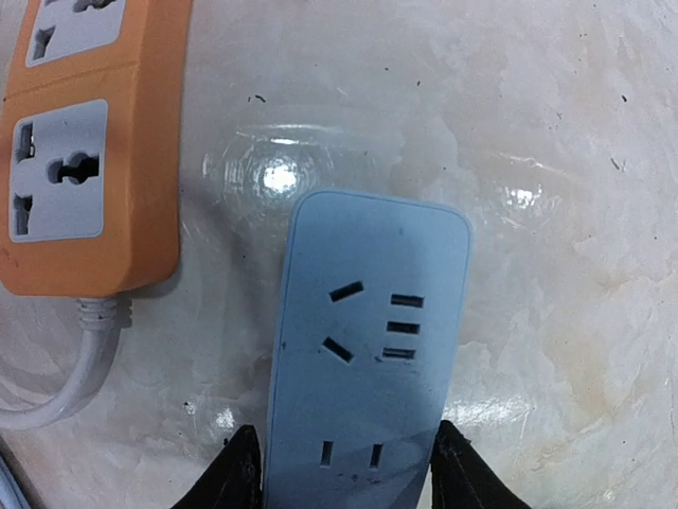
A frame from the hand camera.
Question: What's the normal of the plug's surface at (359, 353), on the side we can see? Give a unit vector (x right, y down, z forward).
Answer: x=0.08, y=0.01, z=-1.00

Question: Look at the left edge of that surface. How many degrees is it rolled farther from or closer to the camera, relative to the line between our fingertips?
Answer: 5° closer

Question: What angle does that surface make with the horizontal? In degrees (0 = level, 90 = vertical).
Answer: 2°

